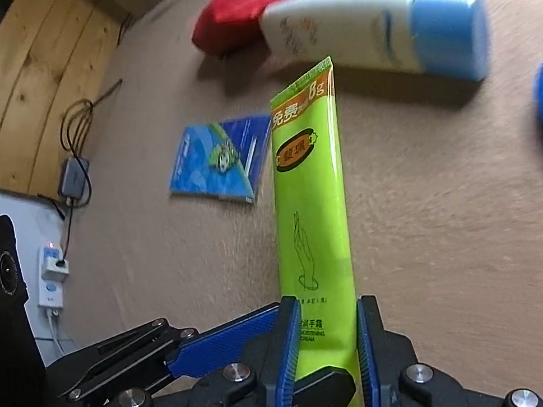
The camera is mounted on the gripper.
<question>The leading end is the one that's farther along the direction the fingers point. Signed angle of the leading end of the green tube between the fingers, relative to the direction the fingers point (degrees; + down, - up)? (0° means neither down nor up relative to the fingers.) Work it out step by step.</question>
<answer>Ends: upper (296,59); lower (332,386)
Axis, lower to upper (right, down, forward): [-0.07, -0.95, 0.30]
Fingers: [0.15, -0.21, 0.96]
Result: -61</answer>
